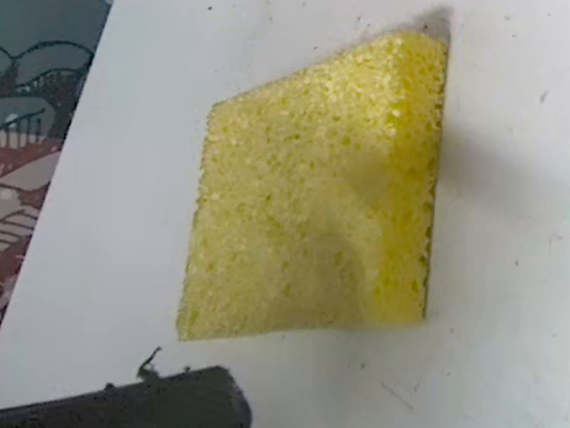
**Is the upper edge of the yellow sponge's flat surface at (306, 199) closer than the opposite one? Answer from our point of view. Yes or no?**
No.

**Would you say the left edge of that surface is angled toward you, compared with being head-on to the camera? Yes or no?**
No.

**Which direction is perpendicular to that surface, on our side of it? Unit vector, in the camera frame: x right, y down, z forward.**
(-0.91, -0.11, -0.41)

